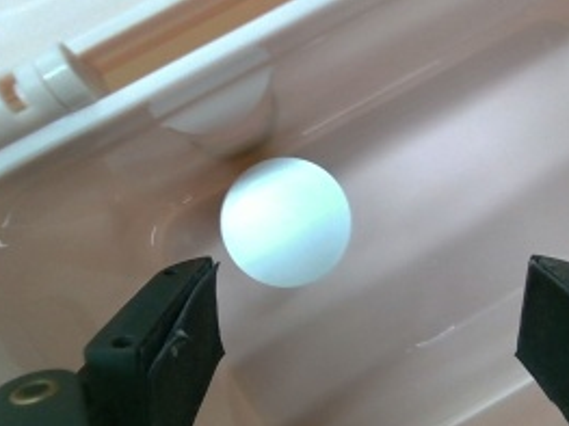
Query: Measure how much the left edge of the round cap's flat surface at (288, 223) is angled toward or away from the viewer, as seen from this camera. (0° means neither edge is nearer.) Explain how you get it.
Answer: Normal (right, down, forward): [-0.03, 0.10, -0.99]
Result: 1° away from the viewer
